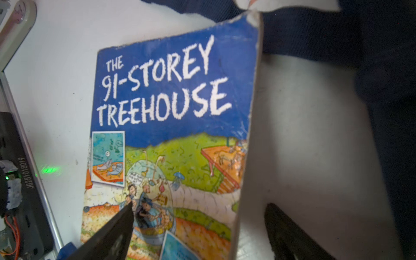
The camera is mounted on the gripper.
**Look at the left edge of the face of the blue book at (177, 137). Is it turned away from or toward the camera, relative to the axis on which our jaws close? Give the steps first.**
Normal (right, down, forward): (-0.38, -0.04, -0.92)
Line between the fingertips: (1.00, 0.01, 0.03)
Result: away from the camera

